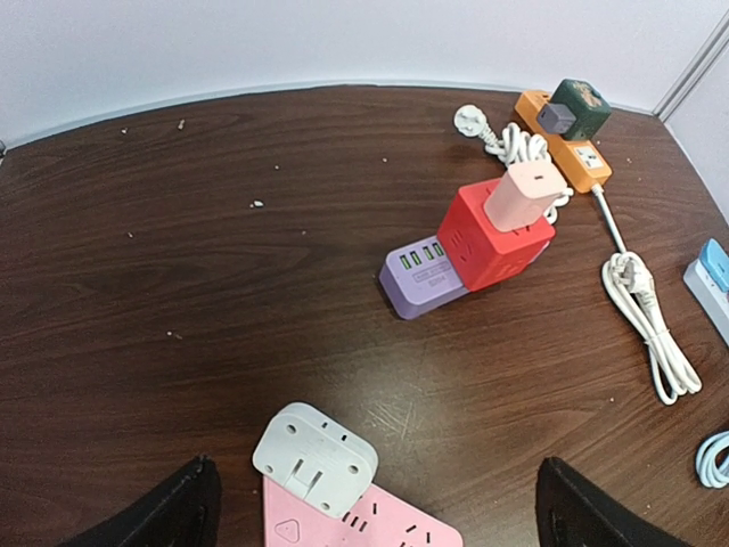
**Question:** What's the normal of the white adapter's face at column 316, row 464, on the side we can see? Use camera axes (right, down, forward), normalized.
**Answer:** x=-0.25, y=0.10, z=-0.96

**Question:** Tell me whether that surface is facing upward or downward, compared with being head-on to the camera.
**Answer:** down

